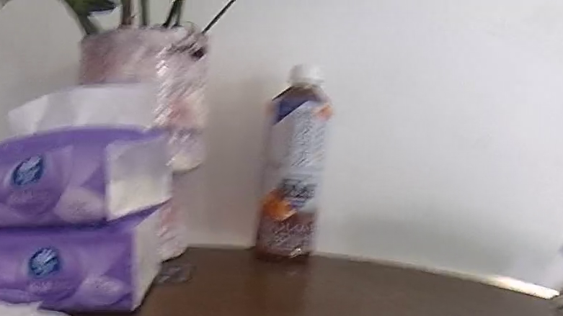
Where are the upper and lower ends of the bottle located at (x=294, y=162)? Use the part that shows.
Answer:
(x=308, y=65) and (x=281, y=260)
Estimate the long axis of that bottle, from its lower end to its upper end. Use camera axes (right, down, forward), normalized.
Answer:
x=0.11, y=-0.99, z=-0.05
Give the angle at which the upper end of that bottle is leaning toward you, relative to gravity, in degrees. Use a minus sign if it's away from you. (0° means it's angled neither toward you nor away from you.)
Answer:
-2
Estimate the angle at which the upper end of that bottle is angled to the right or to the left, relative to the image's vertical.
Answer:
8° right
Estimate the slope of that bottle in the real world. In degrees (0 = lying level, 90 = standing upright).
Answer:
88°
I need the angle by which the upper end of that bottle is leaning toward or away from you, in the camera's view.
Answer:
3° toward
